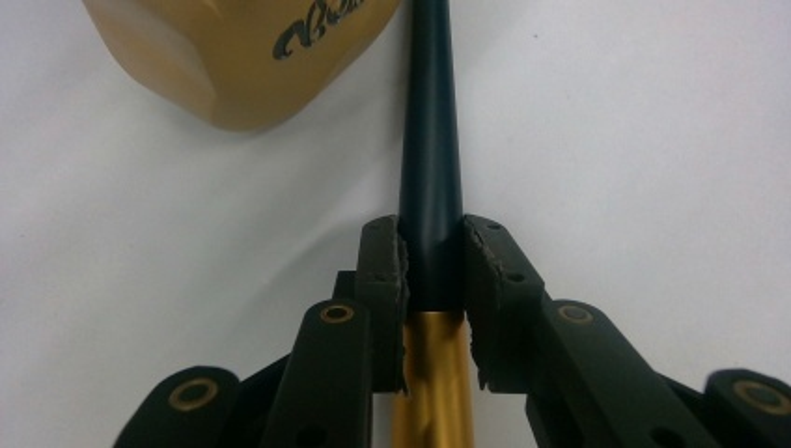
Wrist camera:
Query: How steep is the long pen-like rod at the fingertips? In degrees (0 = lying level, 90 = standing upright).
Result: 8 degrees.
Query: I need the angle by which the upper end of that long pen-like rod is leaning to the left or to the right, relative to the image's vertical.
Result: 1 degree left.
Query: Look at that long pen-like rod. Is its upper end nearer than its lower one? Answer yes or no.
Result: No.
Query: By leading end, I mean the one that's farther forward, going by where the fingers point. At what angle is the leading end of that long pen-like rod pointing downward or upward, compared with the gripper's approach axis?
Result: 59 degrees up.
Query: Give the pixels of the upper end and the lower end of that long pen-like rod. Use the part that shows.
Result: (430, 0) and (433, 310)
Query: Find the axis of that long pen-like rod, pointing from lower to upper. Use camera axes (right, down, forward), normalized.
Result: x=0.01, y=-0.97, z=0.23
